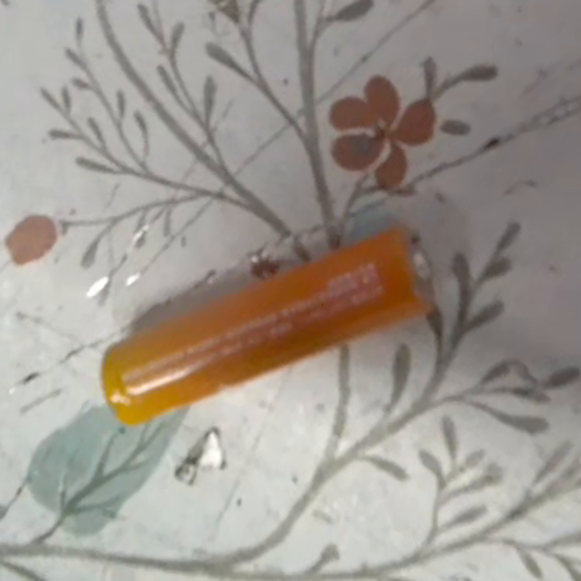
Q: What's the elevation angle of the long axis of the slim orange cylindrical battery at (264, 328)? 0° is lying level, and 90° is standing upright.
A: 0 deg
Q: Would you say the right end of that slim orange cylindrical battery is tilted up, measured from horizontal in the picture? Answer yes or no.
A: yes
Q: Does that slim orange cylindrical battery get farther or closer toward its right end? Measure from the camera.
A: closer
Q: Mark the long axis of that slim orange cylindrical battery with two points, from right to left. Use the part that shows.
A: (420, 264) and (104, 393)
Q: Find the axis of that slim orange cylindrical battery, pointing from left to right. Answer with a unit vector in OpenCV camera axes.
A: (0.88, -0.34, -0.33)
